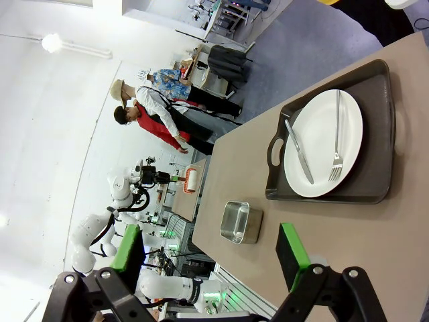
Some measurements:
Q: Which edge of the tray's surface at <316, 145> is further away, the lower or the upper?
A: Upper
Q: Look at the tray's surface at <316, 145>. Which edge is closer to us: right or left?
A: Right
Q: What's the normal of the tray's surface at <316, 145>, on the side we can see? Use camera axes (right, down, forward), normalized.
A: (-0.88, -0.29, -0.38)
